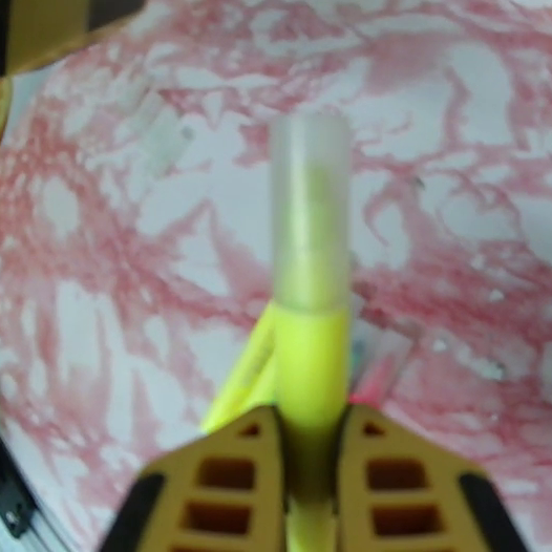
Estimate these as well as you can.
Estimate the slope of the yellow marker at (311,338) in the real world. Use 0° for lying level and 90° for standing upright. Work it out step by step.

Ends: upper (311,115); lower (312,551)
Axis, lower to upper (right, down, forward): (-0.01, -0.97, -0.24)
Up: (-0.42, -0.23, -0.88)
Result: 26°

